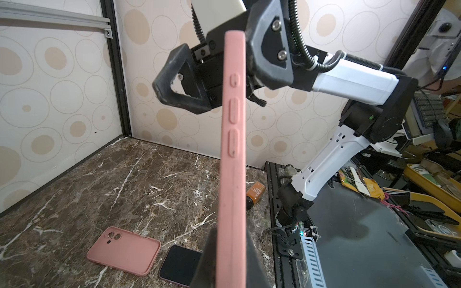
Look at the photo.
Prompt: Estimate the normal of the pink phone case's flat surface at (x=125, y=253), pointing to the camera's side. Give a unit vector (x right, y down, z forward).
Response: x=0.18, y=-0.84, z=-0.51

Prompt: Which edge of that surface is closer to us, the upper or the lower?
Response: The lower edge.

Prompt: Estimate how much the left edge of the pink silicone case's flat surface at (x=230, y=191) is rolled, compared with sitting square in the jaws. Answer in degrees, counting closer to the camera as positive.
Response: -2

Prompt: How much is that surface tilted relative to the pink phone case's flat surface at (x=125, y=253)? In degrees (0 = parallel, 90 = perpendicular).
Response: 45°.

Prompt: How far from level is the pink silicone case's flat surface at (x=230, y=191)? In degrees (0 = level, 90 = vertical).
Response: 44°.

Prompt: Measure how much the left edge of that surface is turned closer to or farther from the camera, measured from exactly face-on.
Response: Farther from the camera by 1°.

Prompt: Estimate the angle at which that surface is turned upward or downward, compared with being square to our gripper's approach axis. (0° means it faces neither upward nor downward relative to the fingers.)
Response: Upward by 42°.

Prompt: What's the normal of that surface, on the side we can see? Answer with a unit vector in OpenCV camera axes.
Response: x=-0.02, y=-0.27, z=-0.96

